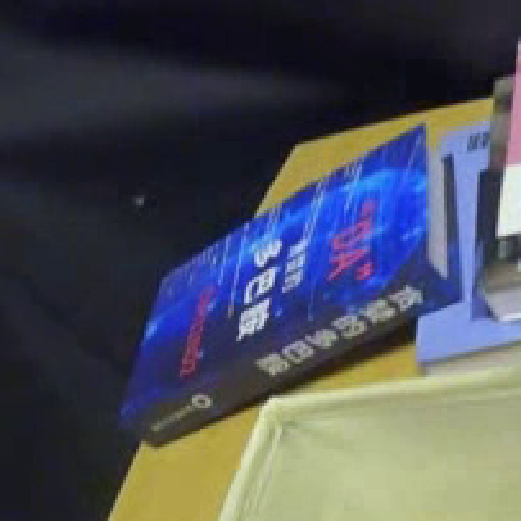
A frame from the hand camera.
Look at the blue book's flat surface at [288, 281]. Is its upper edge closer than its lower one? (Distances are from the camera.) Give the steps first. Normal (right, down, forward): x=-0.68, y=-0.60, z=-0.42
Result: no
